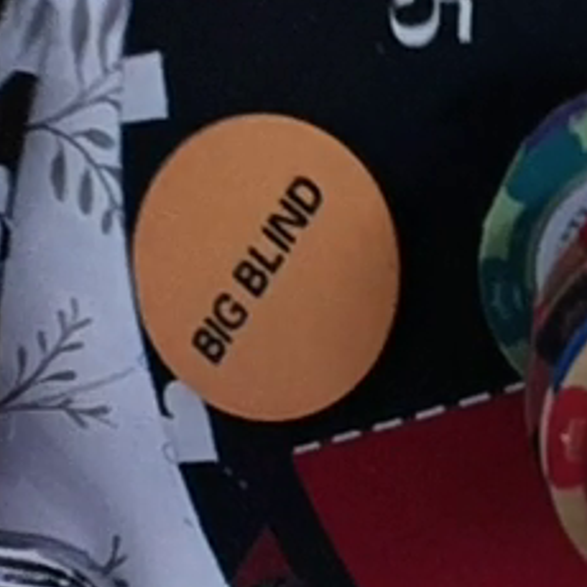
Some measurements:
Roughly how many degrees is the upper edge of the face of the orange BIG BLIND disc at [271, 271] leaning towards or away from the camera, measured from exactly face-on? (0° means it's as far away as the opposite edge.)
Towards the camera by 5 degrees.

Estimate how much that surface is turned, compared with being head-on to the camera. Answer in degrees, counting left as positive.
26

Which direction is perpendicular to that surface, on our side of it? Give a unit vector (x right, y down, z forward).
x=-0.41, y=0.10, z=-0.91

